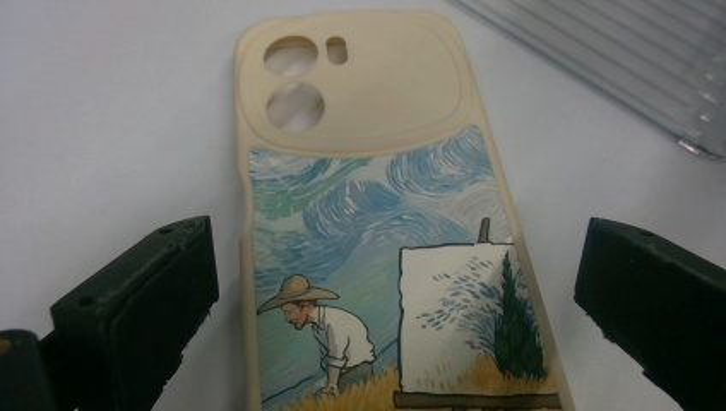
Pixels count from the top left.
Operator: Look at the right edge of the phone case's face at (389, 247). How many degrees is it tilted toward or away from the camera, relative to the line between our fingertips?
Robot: Away from the camera by 3 deg
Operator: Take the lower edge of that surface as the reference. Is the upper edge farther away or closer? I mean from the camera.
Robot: Farther away
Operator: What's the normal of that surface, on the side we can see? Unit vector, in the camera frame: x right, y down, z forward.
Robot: (0.05, -0.37, -0.93)
